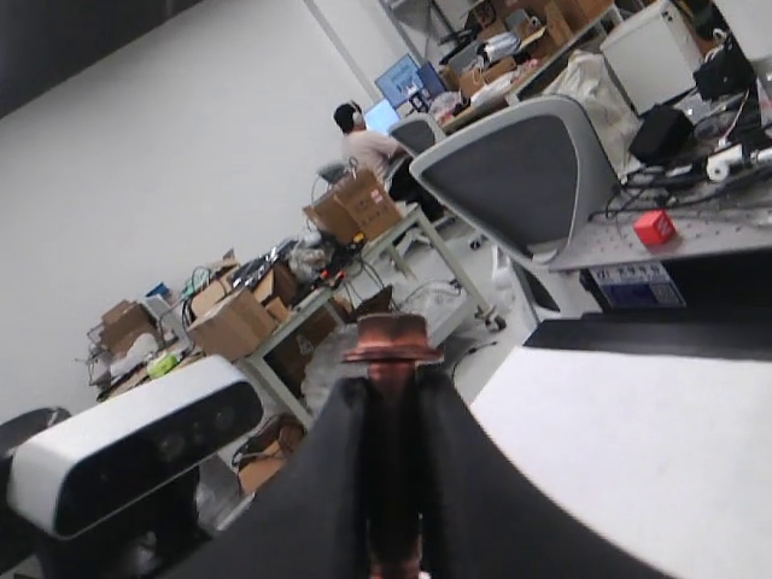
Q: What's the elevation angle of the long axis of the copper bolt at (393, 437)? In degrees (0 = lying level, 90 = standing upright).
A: 47°
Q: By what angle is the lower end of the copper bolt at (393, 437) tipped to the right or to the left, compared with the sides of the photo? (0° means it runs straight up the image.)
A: Left by 1°
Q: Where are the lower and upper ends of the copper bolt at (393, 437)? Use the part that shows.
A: (391, 578) and (395, 314)
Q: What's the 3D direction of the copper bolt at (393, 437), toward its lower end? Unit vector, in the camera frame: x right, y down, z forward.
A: x=-0.02, y=0.99, z=-0.13
